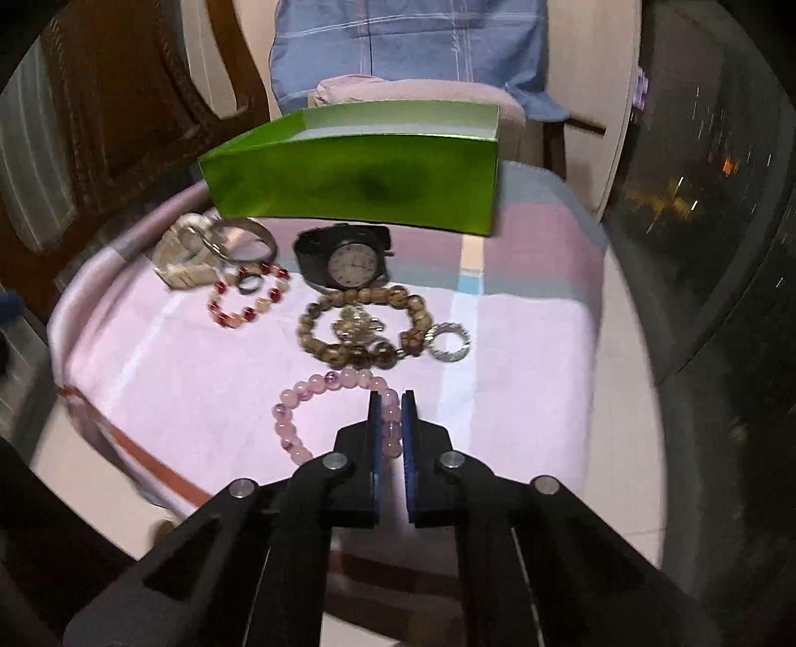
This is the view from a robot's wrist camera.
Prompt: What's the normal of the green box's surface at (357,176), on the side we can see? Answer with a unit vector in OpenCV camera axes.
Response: (-0.29, 0.74, -0.60)

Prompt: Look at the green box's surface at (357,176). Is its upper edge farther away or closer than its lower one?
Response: Closer

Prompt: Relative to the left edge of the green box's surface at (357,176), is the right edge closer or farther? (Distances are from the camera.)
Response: Closer

